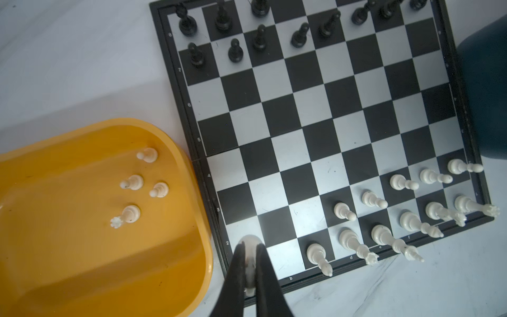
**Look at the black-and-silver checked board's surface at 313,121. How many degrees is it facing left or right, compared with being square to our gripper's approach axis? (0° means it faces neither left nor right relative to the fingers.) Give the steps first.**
Normal (right, down, forward): (0.07, 0.04, -1.00)
Fingers: (-0.02, -0.47, 0.88)
Result: 3 degrees right

